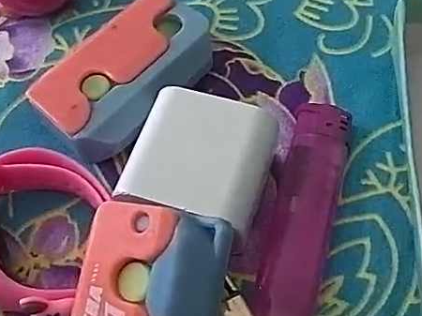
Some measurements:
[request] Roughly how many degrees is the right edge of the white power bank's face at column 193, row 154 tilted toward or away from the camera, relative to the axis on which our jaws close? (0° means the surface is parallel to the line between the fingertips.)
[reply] toward the camera by 6°
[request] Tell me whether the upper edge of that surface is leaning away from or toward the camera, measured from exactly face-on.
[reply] away from the camera
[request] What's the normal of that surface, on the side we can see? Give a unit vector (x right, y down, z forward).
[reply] x=-0.07, y=-0.48, z=-0.87
